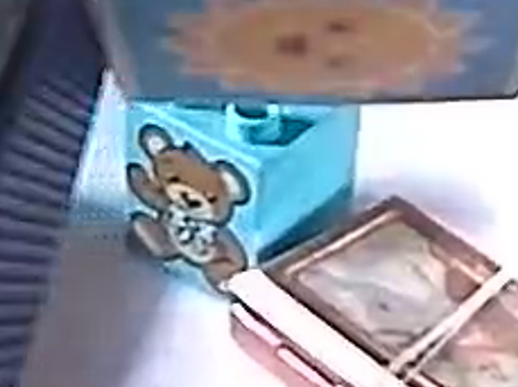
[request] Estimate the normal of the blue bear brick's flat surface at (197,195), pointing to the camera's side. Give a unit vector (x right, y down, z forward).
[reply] [-0.61, 0.46, -0.65]
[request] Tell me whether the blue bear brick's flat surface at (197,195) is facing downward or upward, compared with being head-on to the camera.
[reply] Down
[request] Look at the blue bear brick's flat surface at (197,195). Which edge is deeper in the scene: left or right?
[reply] Left
